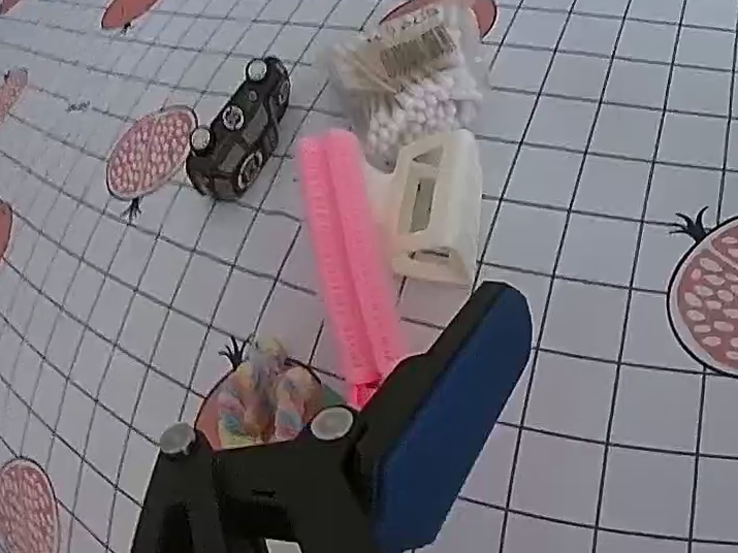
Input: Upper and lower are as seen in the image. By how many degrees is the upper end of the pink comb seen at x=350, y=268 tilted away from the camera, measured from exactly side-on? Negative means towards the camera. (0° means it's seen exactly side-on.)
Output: 12
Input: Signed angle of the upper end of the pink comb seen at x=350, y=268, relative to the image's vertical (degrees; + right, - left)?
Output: -12
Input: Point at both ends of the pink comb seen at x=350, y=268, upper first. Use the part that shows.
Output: x=327, y=131 and x=387, y=402
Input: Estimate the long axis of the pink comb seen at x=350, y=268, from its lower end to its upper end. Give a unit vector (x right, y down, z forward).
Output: x=-0.21, y=-0.96, z=0.18
